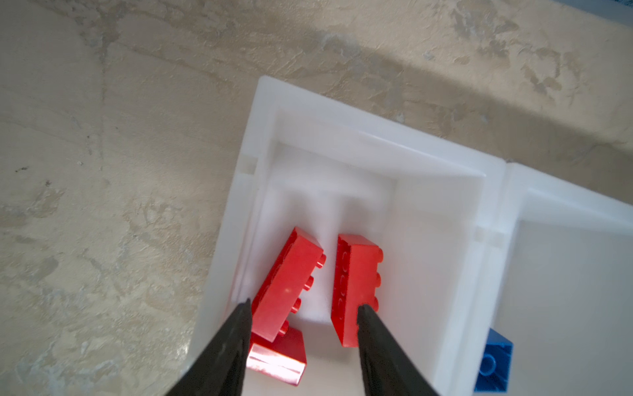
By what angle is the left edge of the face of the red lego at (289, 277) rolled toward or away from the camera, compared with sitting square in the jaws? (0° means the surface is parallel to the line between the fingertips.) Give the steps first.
Normal (right, down, forward): (0.14, 0.01, -0.99)
Line between the fingertips: (1.00, 0.00, 0.06)
Result: 5° toward the camera
